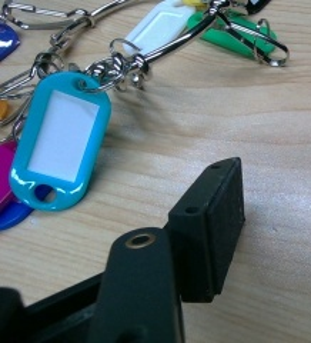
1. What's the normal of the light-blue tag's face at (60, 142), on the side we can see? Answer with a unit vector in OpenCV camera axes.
x=-0.20, y=0.18, z=-0.96
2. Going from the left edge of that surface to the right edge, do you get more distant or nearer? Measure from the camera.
nearer
